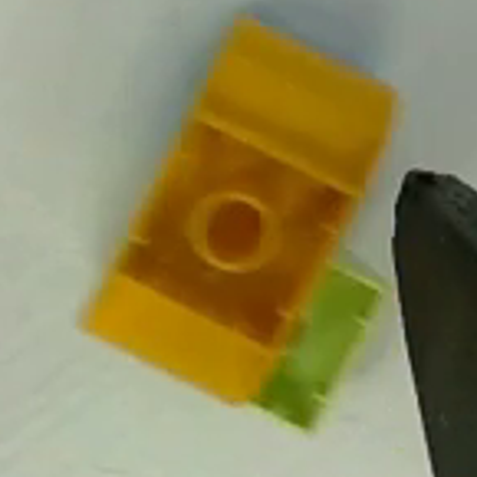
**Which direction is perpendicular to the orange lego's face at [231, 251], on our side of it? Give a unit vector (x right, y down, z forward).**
x=-0.02, y=0.24, z=-0.97

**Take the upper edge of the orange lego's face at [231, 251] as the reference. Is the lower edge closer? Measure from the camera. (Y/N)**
N

